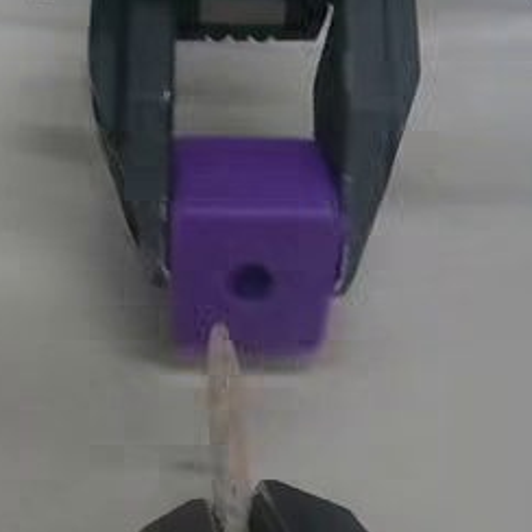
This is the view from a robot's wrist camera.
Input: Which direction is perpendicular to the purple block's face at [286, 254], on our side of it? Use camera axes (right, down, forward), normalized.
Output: (0.08, 0.53, -0.84)
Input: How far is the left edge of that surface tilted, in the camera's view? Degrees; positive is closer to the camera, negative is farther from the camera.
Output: 7
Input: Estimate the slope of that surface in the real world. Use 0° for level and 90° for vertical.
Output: 85°
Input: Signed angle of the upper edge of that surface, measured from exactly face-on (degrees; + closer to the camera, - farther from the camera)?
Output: 31
